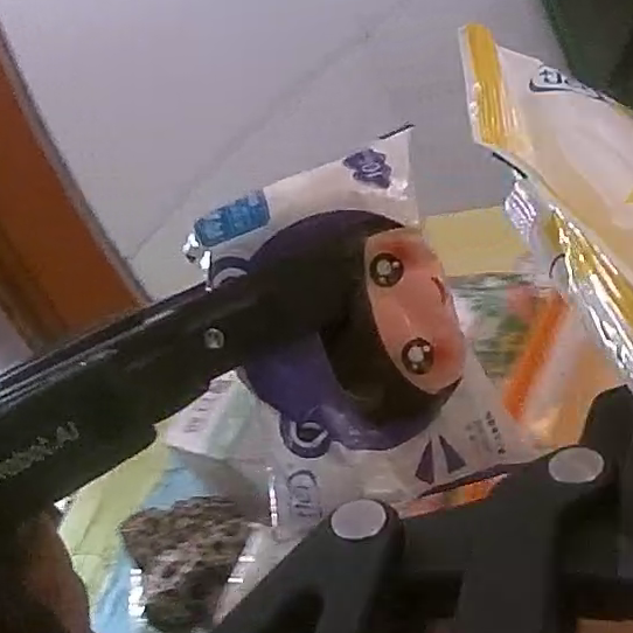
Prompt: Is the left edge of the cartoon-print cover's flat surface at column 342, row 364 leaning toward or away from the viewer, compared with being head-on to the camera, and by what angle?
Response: 5 deg away

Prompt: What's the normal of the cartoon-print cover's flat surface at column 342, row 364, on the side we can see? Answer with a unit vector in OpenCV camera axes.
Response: [-0.11, -0.05, -0.99]

